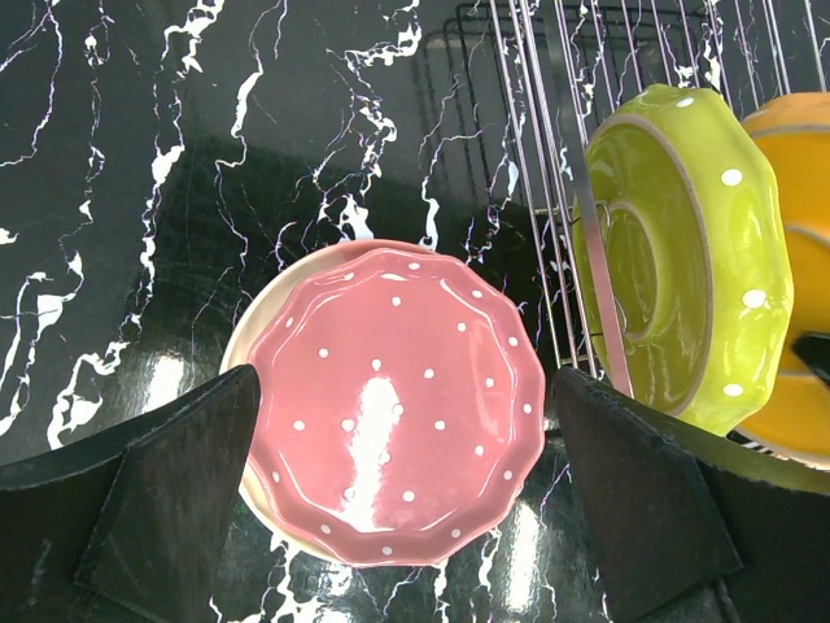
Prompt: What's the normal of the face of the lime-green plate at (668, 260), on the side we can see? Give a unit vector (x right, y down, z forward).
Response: x=-0.98, y=0.17, z=-0.08

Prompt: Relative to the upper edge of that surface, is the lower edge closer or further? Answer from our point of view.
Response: further

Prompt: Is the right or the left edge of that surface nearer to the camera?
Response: the right edge

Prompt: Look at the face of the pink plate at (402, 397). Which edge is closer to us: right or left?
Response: the left edge

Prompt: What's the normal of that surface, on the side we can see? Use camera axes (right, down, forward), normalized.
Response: x=0.30, y=-0.07, z=-0.95

